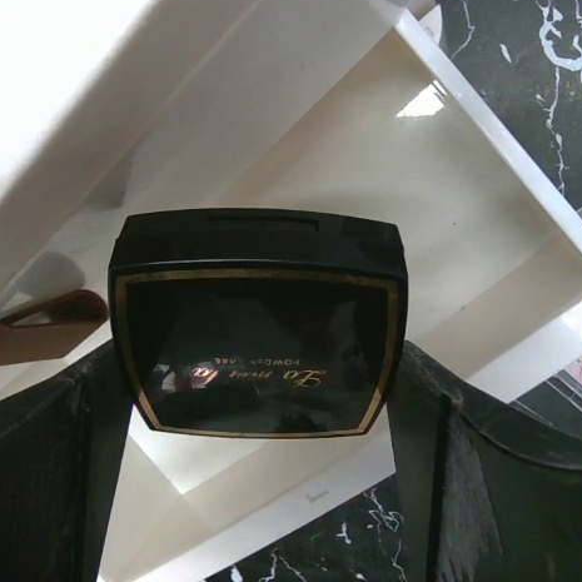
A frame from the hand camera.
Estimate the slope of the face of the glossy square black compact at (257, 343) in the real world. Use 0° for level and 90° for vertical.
27°
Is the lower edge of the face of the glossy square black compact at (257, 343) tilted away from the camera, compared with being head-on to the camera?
yes
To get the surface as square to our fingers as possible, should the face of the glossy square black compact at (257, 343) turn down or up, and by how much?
turn it 17° down
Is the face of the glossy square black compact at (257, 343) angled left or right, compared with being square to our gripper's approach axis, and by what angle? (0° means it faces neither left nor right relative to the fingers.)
1° right
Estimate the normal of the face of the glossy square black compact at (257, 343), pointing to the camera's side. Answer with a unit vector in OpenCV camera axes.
x=0.04, y=0.55, z=-0.83
